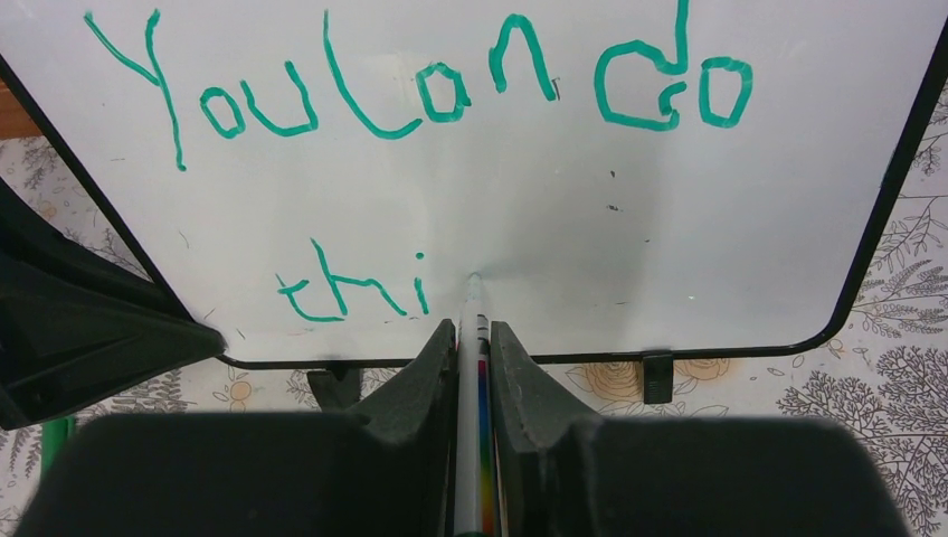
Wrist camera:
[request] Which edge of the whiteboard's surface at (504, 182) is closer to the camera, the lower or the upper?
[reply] the upper edge
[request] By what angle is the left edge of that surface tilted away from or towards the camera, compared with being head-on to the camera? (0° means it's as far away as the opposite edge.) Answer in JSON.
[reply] {"direction": "away", "degrees": 4}
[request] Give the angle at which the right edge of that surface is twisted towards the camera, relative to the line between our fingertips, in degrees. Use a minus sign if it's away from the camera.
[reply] 6
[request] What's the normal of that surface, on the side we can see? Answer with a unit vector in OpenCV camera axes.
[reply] [-0.11, 0.61, -0.78]
